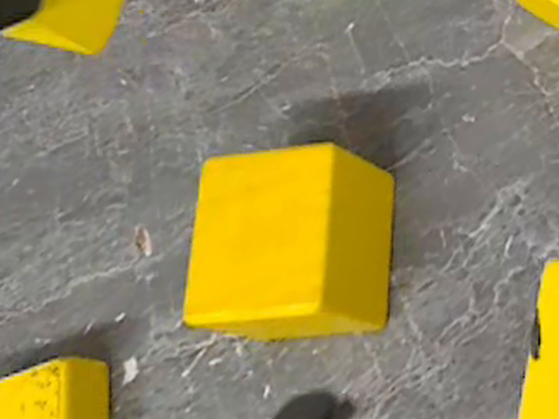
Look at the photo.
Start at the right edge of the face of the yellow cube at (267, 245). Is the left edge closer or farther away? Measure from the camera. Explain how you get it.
Normal (right, down, forward): (-0.51, -0.22, -0.83)
Result: Farther away.
